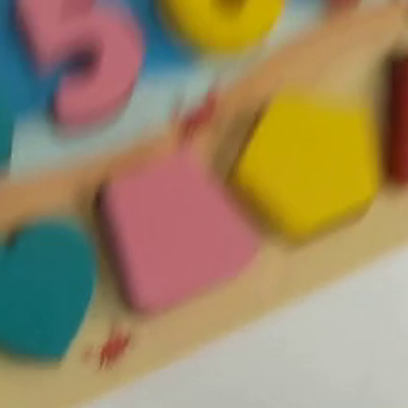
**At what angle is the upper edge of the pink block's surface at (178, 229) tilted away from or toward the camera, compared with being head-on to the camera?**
14 degrees away from the camera

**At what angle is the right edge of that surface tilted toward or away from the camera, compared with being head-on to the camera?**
18 degrees away from the camera

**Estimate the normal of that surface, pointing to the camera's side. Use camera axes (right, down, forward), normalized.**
[0.32, -0.25, -0.91]

